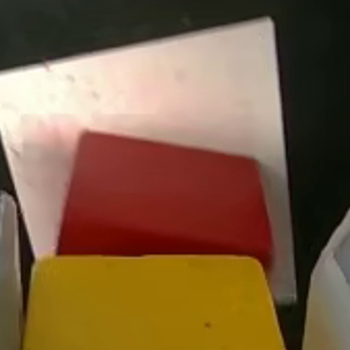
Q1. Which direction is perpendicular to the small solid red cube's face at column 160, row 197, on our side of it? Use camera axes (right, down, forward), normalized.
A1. (0.17, -0.87, -0.45)

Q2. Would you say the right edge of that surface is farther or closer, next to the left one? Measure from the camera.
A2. farther

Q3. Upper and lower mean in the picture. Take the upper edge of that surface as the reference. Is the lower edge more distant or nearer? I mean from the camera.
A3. nearer

